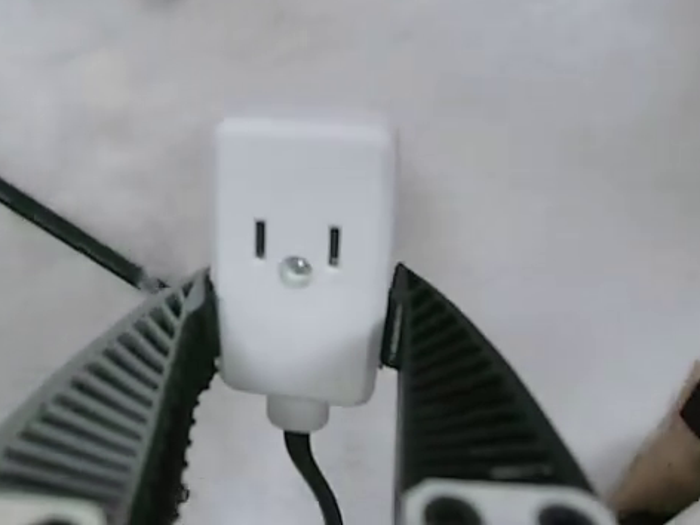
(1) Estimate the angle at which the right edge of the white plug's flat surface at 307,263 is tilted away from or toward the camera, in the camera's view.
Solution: toward by 7°
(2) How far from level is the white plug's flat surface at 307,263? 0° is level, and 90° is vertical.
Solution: 8°
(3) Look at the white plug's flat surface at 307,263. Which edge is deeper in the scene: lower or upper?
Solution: lower
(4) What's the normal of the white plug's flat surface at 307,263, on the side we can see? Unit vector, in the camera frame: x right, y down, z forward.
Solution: (-0.05, 0.43, -0.90)
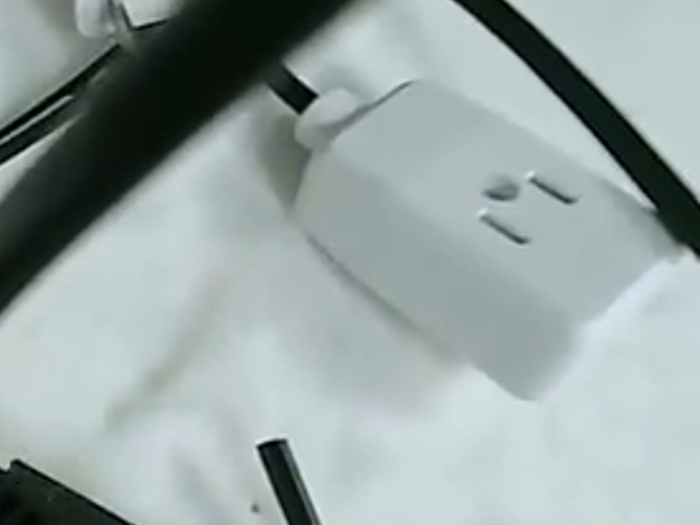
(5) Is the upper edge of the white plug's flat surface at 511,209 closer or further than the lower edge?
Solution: further
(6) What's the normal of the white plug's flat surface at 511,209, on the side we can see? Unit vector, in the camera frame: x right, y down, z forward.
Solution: (0.21, -0.62, -0.76)
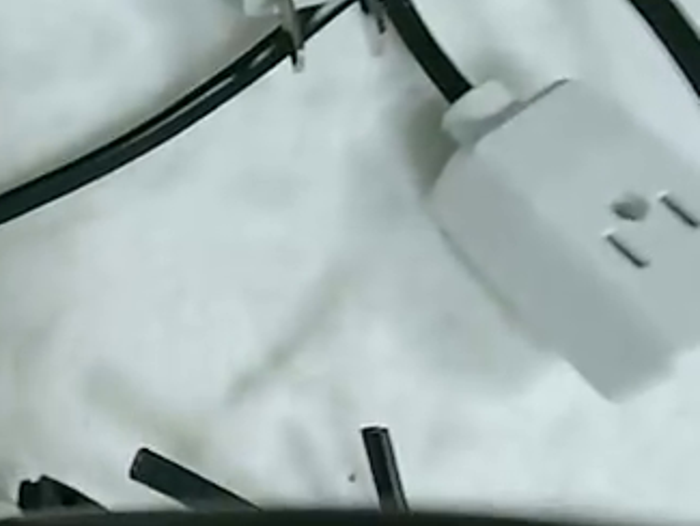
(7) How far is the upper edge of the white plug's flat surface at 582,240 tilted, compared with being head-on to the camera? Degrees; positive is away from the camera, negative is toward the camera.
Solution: 5
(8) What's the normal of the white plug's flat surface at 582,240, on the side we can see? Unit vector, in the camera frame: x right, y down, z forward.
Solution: (0.40, -0.07, -0.92)
